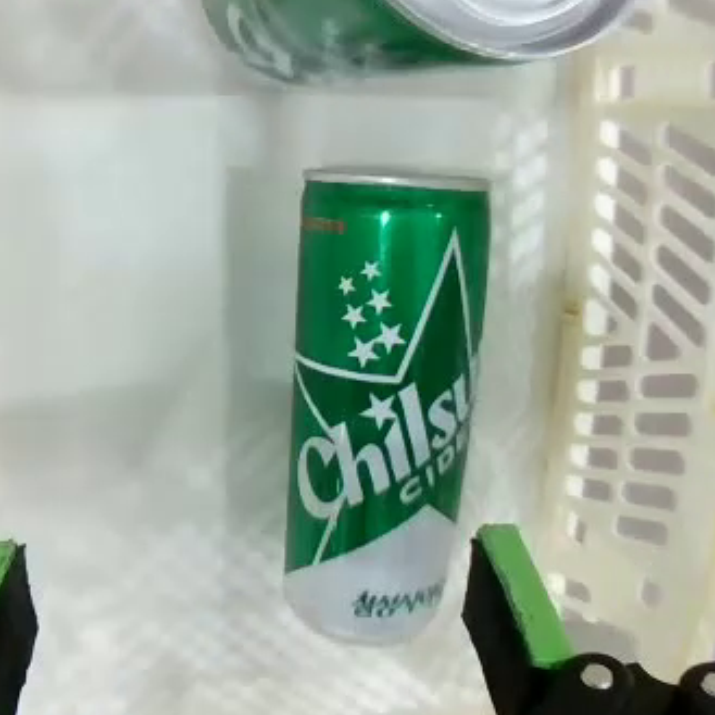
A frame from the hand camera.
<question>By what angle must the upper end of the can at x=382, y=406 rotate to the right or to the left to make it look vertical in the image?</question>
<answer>Turn it 5 degrees left.</answer>
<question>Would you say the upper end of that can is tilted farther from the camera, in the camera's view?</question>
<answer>No.</answer>
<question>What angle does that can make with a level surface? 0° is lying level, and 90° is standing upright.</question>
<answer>1 degree.</answer>
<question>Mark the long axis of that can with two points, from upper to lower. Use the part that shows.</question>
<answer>x=399, y=171 and x=357, y=642</answer>
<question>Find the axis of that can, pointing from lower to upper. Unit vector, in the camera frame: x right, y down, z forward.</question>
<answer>(0.07, -0.95, -0.29)</answer>
